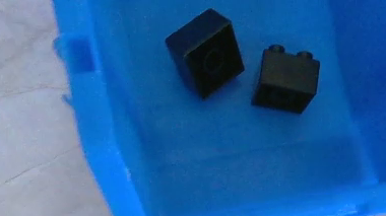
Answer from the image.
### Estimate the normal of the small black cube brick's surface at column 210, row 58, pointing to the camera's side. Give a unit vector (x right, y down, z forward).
[0.51, 0.43, -0.75]

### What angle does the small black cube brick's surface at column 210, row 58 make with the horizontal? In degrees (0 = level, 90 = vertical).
56 degrees.

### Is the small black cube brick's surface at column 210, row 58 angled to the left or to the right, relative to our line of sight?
Right.

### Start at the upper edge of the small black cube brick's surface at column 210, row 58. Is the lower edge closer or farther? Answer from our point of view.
Farther.

